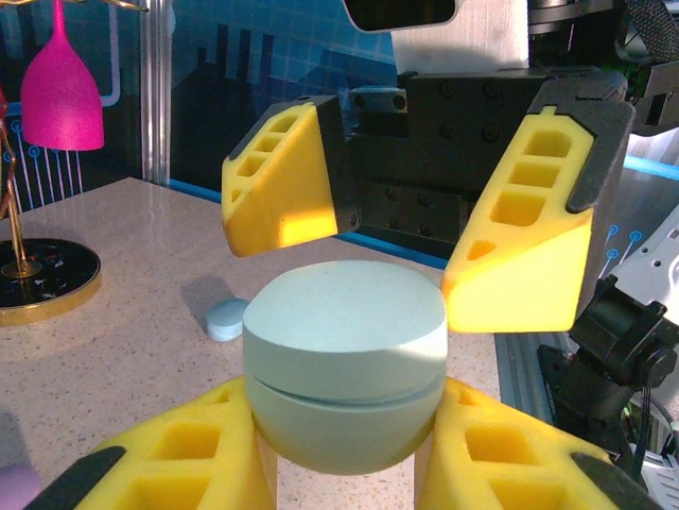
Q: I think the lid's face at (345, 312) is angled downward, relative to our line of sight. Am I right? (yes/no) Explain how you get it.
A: Normal (right, down, forward): [-0.01, -0.94, -0.34]
Result: no
